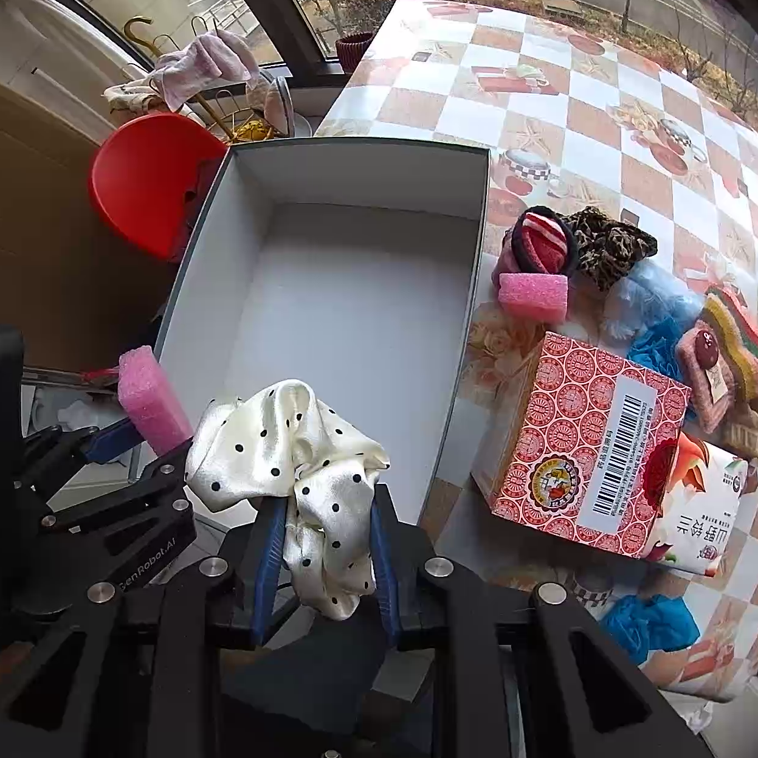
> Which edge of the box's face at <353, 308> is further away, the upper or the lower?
upper
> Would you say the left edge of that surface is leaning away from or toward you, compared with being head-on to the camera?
away
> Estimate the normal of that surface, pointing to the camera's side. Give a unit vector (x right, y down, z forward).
(-0.18, -0.13, -0.98)
